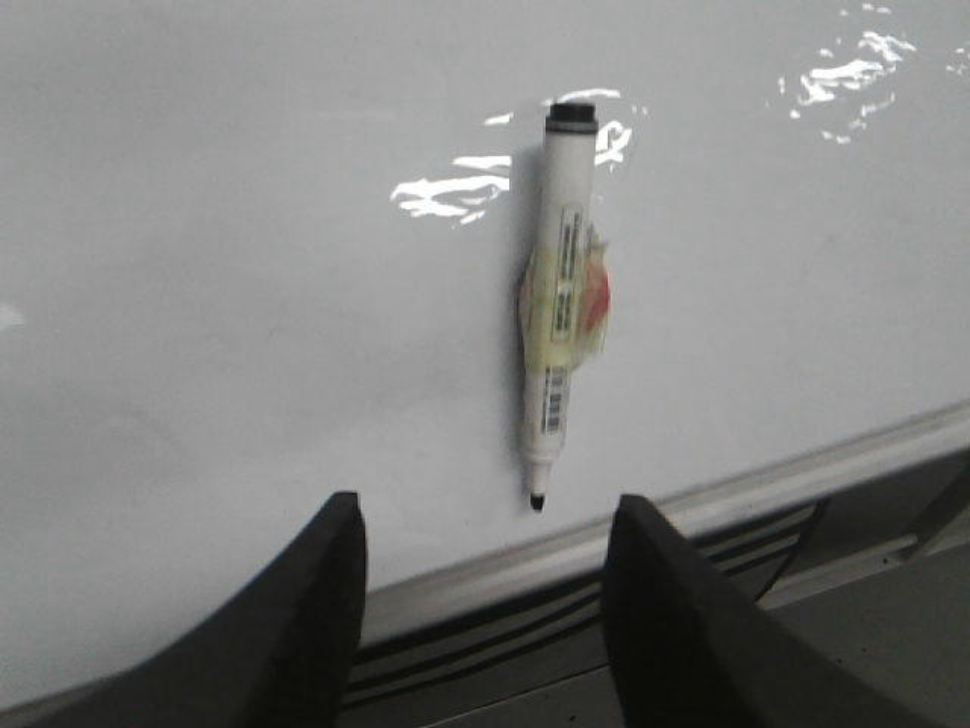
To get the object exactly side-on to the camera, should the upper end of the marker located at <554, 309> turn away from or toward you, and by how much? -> turn it 23° away from me
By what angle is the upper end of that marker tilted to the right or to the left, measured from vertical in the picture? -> 6° right
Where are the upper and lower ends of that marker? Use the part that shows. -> <575, 102> and <535, 510>
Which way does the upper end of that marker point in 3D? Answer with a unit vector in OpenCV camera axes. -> x=0.05, y=-0.90, z=-0.43
